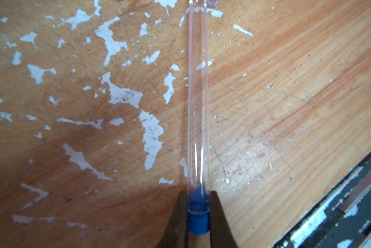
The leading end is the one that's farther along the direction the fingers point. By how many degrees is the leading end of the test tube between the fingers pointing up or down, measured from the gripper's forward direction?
56 degrees up
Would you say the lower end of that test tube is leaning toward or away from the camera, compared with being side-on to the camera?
toward
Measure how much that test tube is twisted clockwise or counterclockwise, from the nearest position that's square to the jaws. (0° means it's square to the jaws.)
1 degree counterclockwise
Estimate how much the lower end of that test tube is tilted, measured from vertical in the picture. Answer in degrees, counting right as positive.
1
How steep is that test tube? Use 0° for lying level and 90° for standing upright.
1 degree
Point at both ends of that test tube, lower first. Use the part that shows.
<199, 234> and <197, 0>
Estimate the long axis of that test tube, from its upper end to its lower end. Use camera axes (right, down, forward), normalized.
(0.00, 1.00, -0.09)
